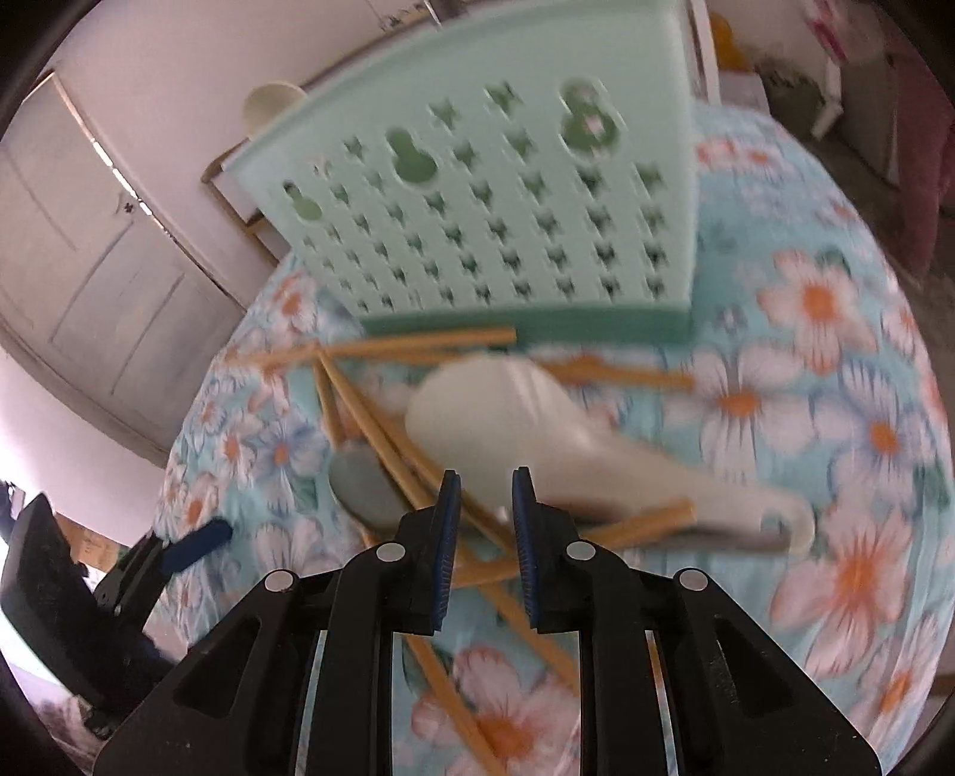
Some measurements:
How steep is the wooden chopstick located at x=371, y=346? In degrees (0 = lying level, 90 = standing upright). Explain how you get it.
Ends: right x=516, y=335; left x=229, y=365
Axis, left to right (right, down, forward): x=0.90, y=-0.01, z=-0.43
Up: x=-0.36, y=-0.48, z=-0.80
Result: 1 degree
